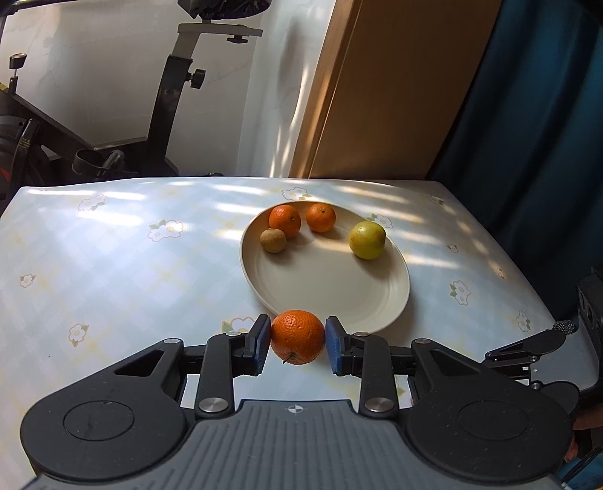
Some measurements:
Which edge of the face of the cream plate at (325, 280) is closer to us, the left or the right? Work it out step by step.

Normal (right, down, forward): [0.22, -0.68, -0.69]
Result: left

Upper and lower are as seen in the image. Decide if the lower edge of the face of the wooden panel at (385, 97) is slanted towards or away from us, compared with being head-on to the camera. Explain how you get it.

Normal (right, down, forward): [0.32, 0.72, -0.61]
Result: away

